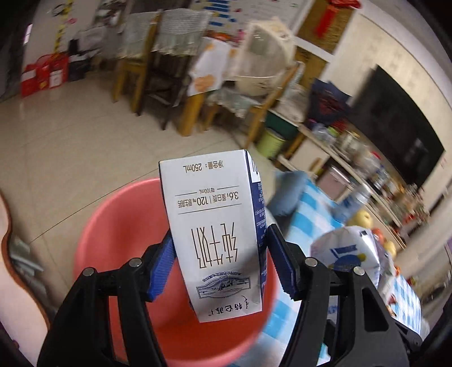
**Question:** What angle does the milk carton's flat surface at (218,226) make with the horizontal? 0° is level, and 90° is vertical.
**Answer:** 49 deg.

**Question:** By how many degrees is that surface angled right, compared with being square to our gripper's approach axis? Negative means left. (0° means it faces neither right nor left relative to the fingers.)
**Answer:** 8

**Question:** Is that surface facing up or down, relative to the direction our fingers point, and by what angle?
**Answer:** Up by 14 deg.

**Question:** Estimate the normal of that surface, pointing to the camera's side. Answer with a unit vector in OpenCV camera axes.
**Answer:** [0.16, 0.02, -0.99]

